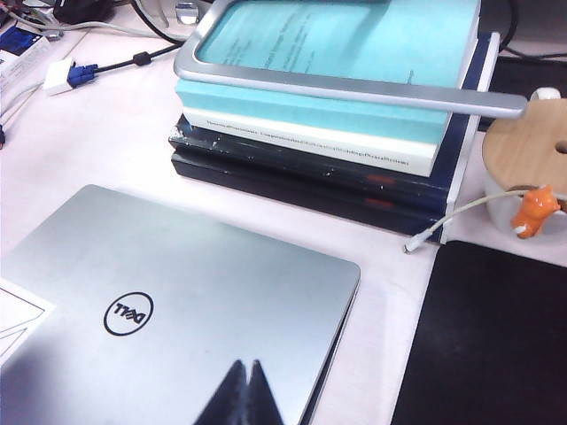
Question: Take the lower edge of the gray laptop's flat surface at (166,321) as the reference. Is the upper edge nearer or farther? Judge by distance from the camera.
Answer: Farther

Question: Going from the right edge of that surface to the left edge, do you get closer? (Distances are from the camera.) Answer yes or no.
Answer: No

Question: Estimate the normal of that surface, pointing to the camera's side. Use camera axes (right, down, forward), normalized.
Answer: (-0.19, -0.52, -0.84)

